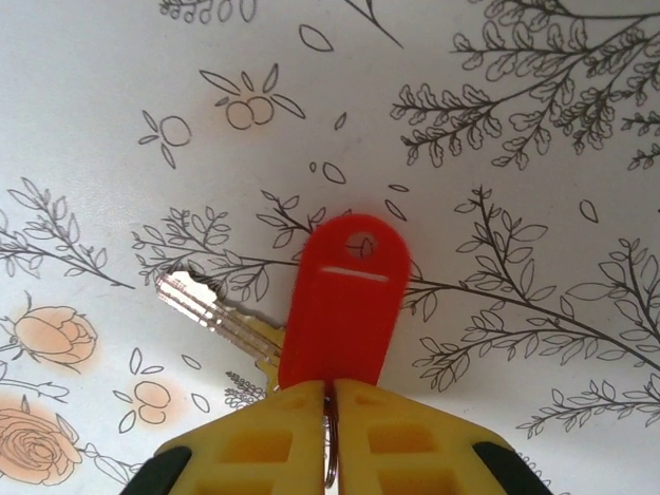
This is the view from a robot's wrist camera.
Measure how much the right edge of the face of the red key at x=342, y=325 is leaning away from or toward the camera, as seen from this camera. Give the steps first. Normal (right, down, forward): (0.04, 0.36, -0.93)
Result: 4 degrees away
